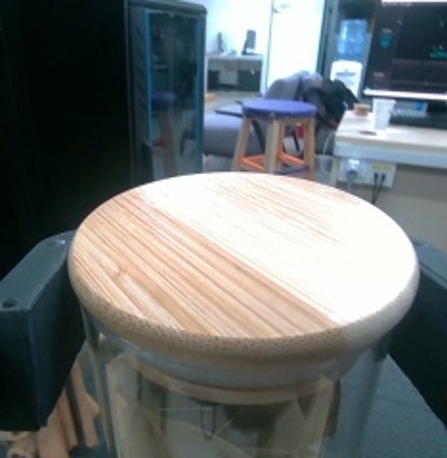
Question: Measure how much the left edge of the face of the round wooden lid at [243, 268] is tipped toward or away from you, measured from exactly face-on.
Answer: Toward me by 5°.

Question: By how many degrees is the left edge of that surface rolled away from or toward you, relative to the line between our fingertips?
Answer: Away from me by 1°.

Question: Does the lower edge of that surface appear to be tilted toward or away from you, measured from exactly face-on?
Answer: Toward me.

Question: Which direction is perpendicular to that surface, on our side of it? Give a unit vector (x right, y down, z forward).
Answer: (0.02, -0.87, -0.49)

